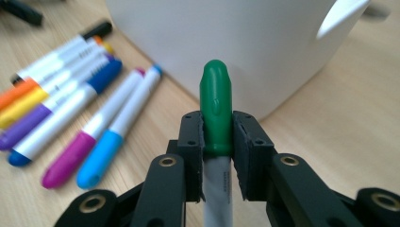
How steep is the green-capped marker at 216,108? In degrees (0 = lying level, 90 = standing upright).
27°.
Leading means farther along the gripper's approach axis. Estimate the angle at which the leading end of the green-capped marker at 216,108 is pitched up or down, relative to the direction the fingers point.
63° up.
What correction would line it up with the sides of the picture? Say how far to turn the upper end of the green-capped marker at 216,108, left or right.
0°.
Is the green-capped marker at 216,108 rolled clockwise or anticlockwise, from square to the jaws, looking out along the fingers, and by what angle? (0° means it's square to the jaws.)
0°.
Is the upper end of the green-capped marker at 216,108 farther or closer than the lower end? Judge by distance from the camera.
Farther.
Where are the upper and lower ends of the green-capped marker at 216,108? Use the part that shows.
216,59 and 217,155
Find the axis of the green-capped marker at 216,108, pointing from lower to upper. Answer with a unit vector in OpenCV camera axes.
x=0.01, y=-0.99, z=0.16
